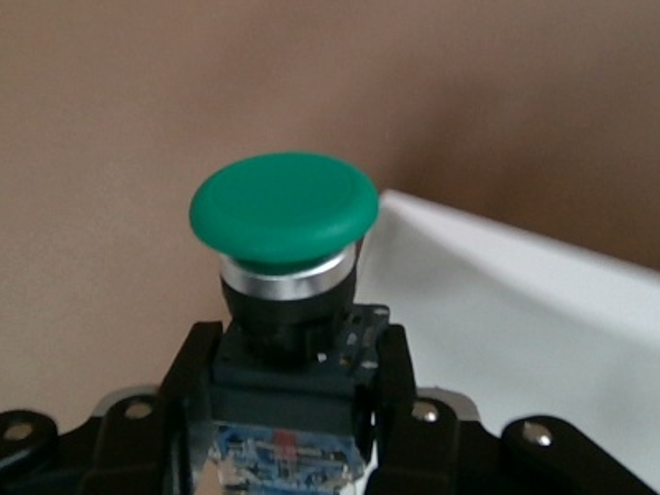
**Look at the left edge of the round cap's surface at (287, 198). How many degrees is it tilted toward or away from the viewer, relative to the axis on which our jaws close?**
1 degree toward

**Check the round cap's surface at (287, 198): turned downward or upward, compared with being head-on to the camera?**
up

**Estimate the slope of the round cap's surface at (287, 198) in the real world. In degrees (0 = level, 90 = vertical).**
76 degrees

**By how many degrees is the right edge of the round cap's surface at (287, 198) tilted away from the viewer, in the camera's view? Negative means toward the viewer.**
-4

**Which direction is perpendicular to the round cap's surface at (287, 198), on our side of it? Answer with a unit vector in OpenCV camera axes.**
[-0.01, -0.78, -0.63]

